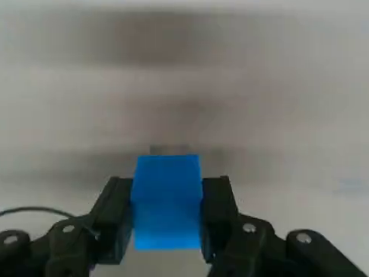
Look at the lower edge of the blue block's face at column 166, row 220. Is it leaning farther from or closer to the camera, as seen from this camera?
Farther.

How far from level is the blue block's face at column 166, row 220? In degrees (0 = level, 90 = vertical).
5°.

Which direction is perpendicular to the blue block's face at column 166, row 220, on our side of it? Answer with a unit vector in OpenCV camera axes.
[-0.02, 0.45, -0.89]

